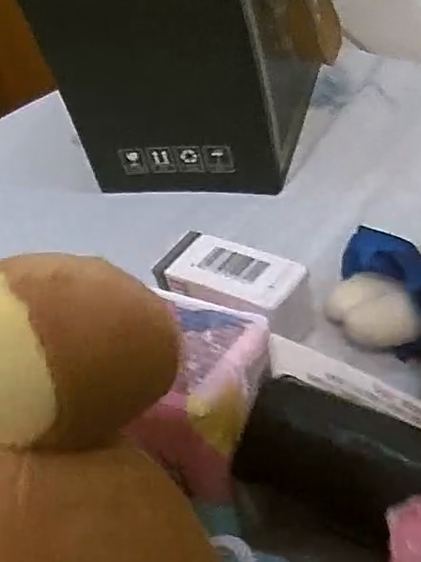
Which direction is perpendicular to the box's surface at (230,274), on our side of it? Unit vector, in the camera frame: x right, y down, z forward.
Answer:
[-0.16, -0.75, -0.64]
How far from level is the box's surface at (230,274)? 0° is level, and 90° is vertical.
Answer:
1°
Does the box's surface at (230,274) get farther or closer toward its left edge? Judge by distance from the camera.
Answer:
farther
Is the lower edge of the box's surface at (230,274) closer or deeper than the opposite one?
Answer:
closer
